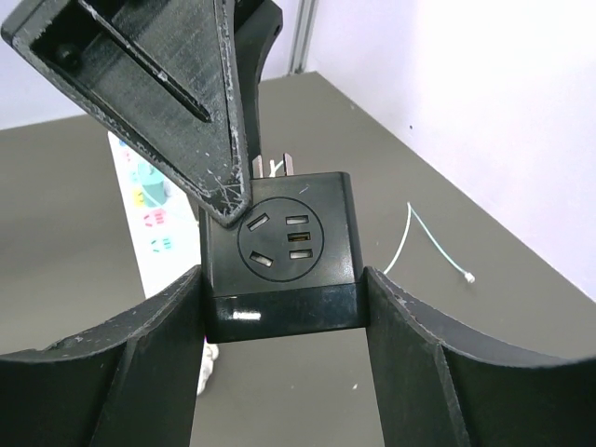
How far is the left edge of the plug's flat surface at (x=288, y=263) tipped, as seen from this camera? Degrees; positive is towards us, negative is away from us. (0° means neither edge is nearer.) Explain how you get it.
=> Normal (right, down, forward): x=0.08, y=-0.19, z=-0.98
Result: 3
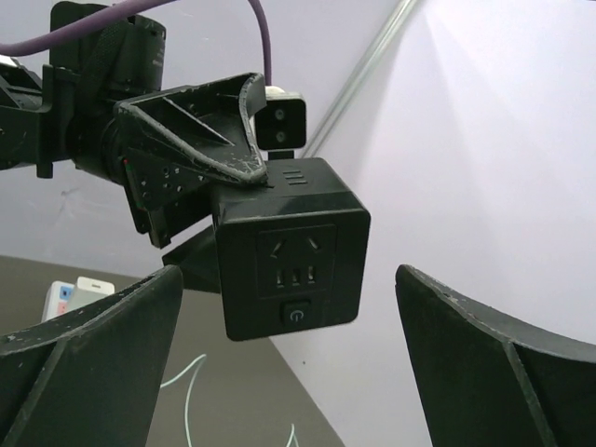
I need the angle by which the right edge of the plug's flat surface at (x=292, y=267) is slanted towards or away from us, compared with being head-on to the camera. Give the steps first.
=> Normal (right, down, forward): x=0.26, y=0.42, z=-0.87
Result: 17° away from us.
